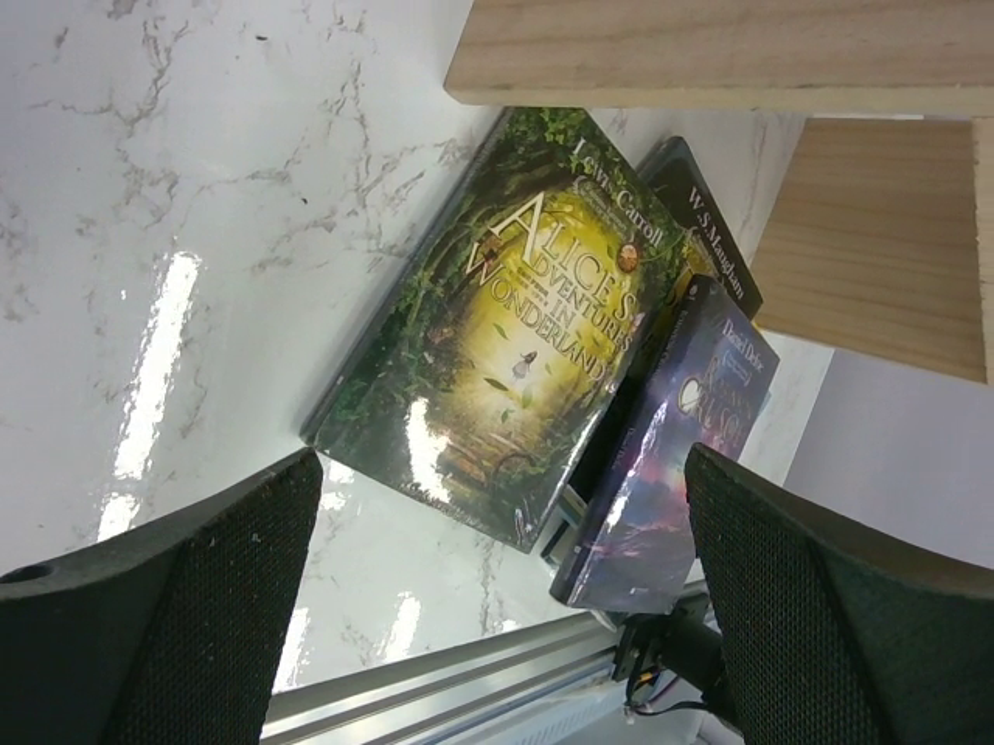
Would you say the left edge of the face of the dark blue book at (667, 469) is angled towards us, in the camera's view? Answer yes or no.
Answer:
Yes
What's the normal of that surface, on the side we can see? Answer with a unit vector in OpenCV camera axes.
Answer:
(0.66, 0.27, -0.70)
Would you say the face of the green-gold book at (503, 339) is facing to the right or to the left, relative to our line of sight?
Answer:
Right
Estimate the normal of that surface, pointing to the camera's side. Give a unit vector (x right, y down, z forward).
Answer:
(0.56, 0.18, -0.81)
